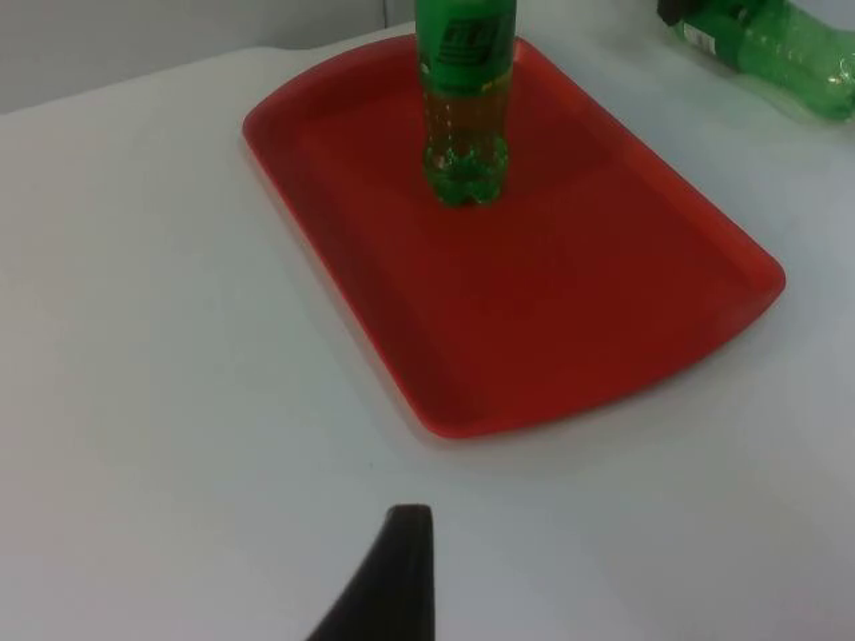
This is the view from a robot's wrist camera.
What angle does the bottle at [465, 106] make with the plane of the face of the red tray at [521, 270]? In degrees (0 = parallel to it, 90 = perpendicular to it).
83 deg.
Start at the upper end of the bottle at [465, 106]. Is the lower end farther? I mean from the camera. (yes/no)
Yes.
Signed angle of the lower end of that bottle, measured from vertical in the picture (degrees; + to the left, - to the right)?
2
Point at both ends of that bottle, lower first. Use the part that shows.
[463, 204] and [468, 0]
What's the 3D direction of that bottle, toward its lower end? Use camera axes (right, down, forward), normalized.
[0.02, 0.56, 0.83]
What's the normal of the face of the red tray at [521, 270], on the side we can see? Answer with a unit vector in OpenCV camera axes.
[-0.03, -0.66, -0.75]
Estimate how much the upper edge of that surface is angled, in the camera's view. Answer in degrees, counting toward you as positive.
-45
